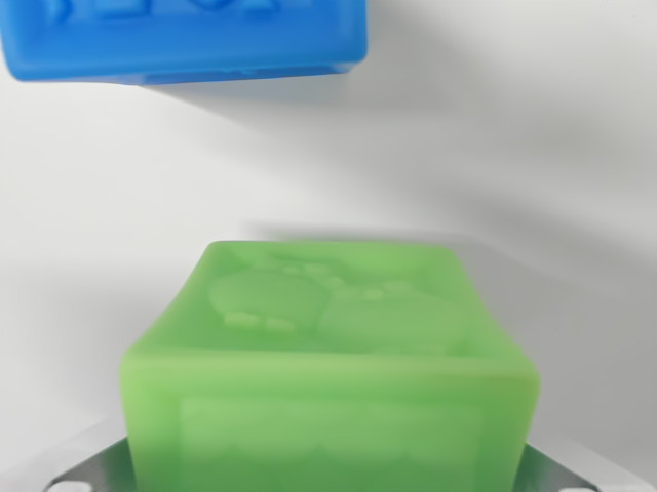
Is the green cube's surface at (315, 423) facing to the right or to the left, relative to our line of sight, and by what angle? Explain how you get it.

Normal (right, down, forward): (-0.02, 0.43, -0.90)
Result: Left by 3 degrees.

